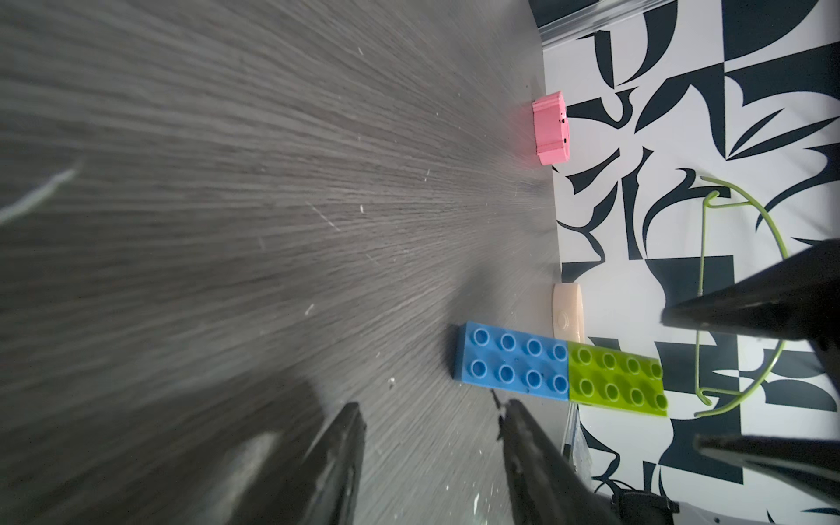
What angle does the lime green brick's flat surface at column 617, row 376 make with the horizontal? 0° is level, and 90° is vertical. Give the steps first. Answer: Normal (right, down, forward): [0.12, -0.38, -0.92]
Up: [0.84, -0.05, -0.53]
Result: 53°
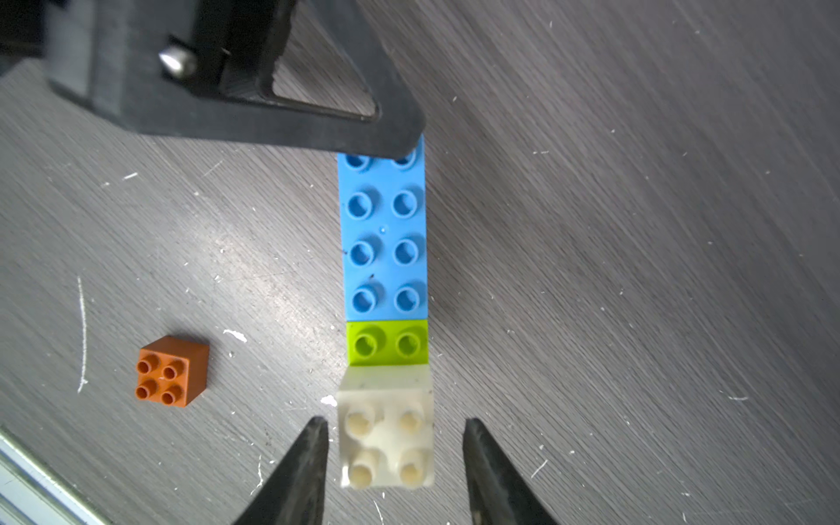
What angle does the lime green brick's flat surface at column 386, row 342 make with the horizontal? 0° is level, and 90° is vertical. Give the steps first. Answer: Normal (right, down, forward): [0.02, 0.03, -1.00]
Up: [0.00, 0.16, -0.99]
Result: 8°
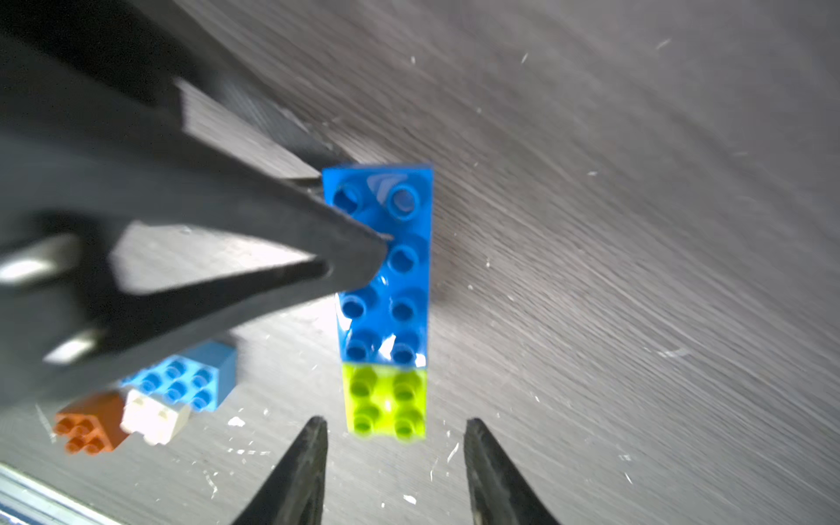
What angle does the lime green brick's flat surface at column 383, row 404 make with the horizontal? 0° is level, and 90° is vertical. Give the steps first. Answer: Normal (right, down, forward): [-0.04, 0.28, -0.96]
Up: [-0.09, 0.35, -0.93]
Result: 5°
